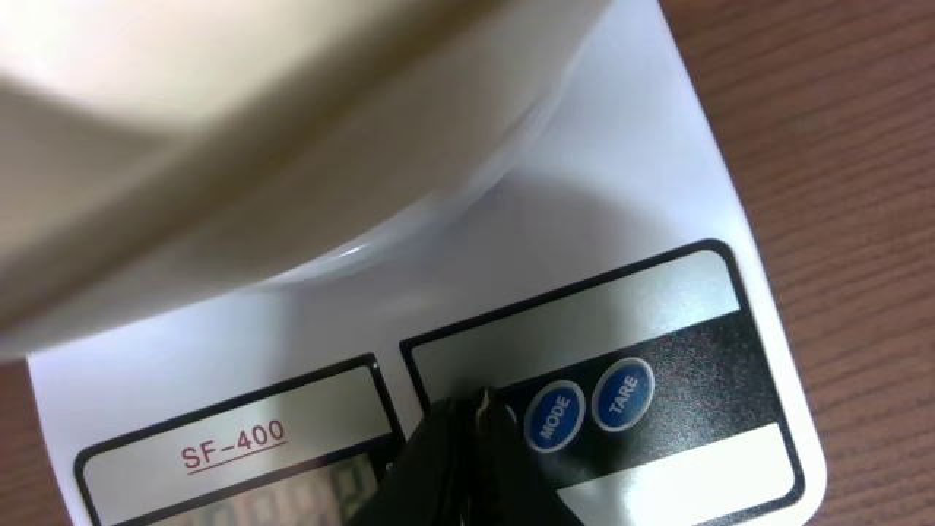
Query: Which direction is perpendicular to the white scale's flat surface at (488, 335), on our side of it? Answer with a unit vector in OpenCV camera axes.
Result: [-0.05, 0.00, -1.00]
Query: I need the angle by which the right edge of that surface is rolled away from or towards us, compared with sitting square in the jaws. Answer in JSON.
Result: {"direction": "towards", "degrees": 2}
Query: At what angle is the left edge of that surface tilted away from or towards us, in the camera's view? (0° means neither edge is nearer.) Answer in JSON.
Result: {"direction": "none", "degrees": 0}
